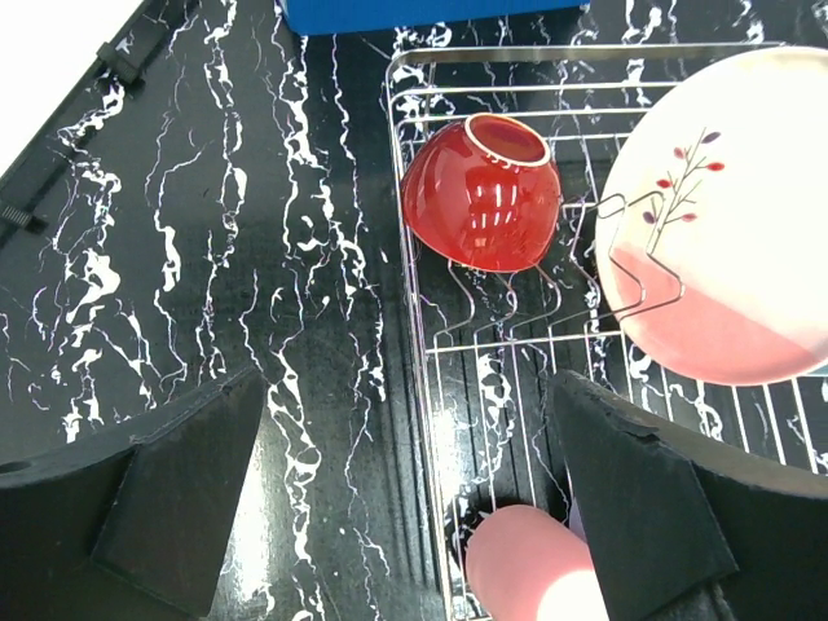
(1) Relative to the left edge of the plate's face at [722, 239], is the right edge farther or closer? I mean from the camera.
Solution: closer
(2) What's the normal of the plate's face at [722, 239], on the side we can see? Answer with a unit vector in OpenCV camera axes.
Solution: x=-0.86, y=-0.02, z=-0.50
